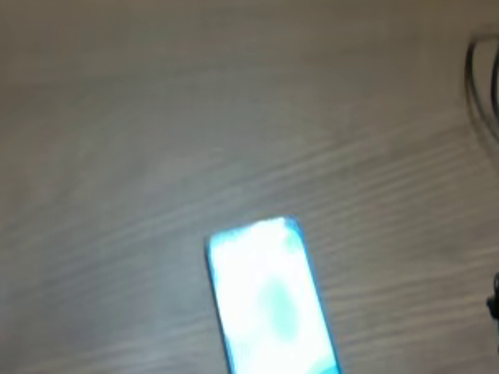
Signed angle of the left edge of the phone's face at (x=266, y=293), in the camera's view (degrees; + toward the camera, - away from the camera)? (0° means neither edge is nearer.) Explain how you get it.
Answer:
Normal (right, down, forward): [0.18, -0.30, -0.94]
Result: 12
